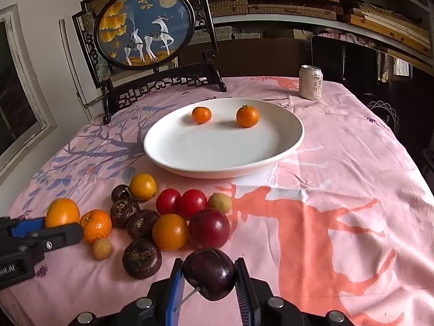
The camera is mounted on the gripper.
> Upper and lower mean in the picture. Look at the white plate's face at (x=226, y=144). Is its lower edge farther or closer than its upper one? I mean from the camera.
closer
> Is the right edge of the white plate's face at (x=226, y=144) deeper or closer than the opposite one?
closer
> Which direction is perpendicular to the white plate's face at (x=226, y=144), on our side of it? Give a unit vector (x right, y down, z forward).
x=-0.13, y=-0.79, z=-0.60
